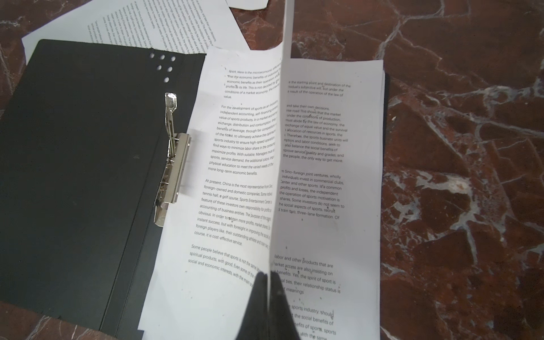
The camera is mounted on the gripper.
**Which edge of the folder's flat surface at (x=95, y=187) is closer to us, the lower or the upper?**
The lower edge

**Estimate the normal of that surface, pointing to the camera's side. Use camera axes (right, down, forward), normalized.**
(-0.06, -0.24, -0.97)

